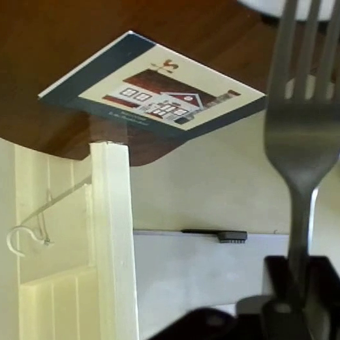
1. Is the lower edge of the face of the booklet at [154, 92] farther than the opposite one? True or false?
true
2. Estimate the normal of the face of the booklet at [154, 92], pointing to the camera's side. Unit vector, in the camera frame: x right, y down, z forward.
(0.06, 0.96, -0.29)
